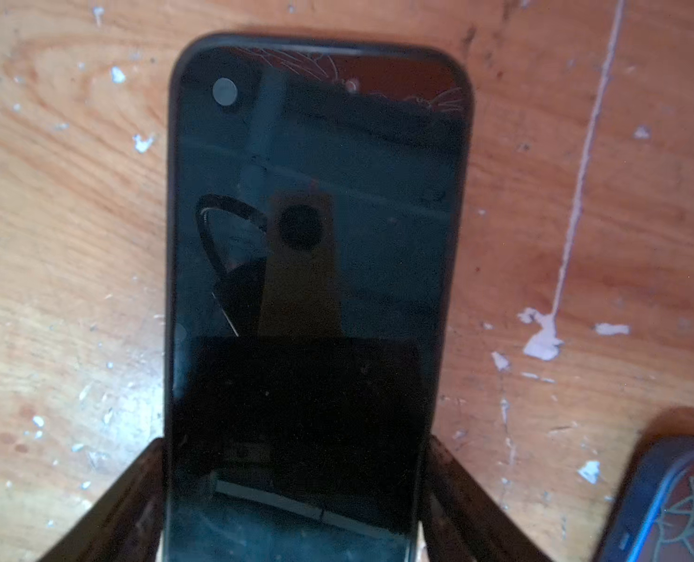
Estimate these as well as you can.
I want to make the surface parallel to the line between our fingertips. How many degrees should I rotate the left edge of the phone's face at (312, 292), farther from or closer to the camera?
turn it 1° farther from the camera
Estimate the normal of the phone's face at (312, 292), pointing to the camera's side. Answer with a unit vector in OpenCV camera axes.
x=0.18, y=0.10, z=-0.98
